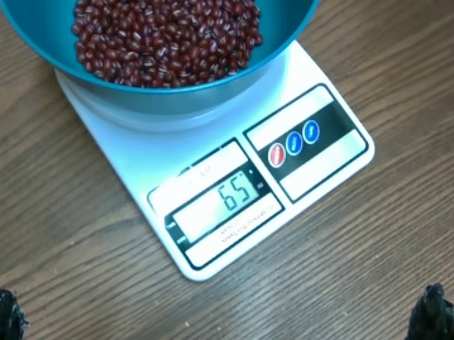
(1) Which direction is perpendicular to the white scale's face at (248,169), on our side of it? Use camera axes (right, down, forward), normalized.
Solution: x=0.13, y=-0.21, z=-0.97
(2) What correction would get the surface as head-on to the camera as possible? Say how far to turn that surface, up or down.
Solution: turn it 12° down
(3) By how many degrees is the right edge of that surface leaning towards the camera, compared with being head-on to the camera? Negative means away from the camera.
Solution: -11
